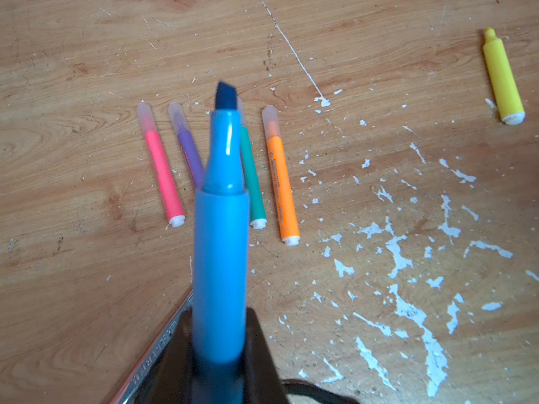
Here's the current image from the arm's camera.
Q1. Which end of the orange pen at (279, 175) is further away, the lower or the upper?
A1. upper

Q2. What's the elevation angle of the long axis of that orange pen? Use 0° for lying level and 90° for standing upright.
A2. 0°

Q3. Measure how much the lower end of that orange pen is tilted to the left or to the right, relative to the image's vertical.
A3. 10° right

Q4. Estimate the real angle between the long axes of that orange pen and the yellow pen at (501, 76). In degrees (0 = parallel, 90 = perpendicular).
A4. 15°

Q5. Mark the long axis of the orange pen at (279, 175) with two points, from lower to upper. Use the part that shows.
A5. (292, 245) and (267, 106)

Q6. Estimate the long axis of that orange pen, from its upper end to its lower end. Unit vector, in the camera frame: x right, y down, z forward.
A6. [0.14, 0.95, -0.29]

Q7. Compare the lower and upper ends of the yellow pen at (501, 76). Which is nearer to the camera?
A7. lower

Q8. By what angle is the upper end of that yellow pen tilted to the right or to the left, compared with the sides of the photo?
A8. 16° left

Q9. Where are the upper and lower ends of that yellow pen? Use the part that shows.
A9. (487, 27) and (515, 124)

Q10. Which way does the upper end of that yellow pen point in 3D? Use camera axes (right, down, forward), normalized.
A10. [0.11, -0.94, 0.33]

